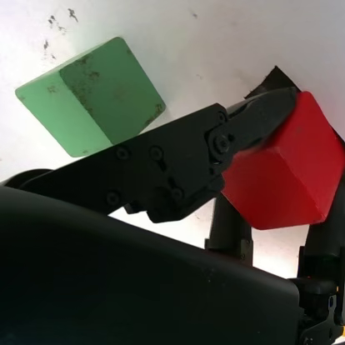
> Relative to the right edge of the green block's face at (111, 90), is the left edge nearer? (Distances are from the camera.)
Yes.
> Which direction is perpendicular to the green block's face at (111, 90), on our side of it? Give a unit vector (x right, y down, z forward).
[0.68, -0.08, -0.73]
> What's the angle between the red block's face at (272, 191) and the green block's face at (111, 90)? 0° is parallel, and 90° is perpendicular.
84 deg.
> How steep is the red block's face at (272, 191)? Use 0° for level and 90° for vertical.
8 deg.
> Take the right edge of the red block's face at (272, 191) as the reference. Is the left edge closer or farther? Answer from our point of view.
Farther.
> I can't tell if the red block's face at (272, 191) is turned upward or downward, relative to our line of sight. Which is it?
Down.
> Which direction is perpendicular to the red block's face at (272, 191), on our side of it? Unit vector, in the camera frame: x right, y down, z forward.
[-0.46, 0.62, -0.64]
